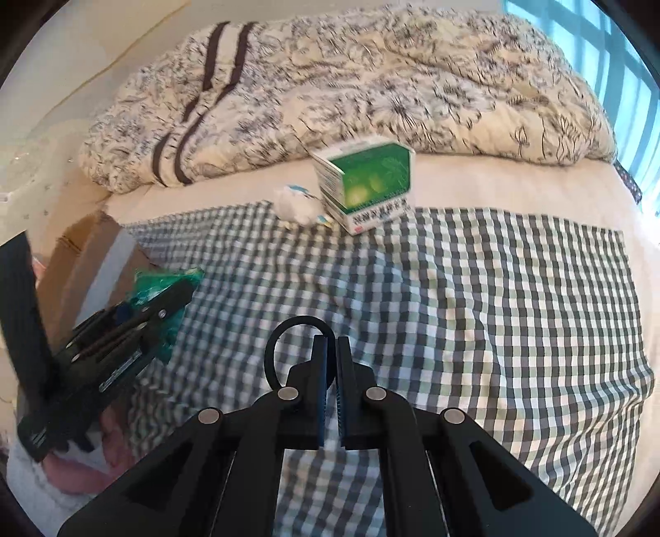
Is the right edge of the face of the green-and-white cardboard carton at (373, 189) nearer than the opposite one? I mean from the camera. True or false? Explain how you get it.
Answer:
Normal (right, down, forward): x=0.39, y=0.59, z=-0.70
Result: false
